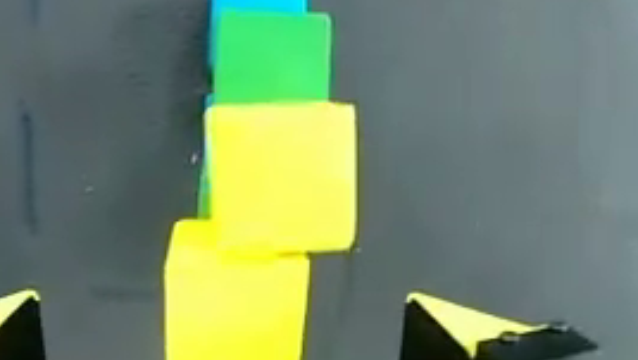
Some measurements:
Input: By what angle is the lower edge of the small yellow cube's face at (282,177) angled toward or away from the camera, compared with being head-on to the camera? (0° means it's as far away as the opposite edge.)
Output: 9° away from the camera.
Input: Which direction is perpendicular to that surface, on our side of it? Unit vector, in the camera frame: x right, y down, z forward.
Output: x=0.17, y=0.16, z=-0.97
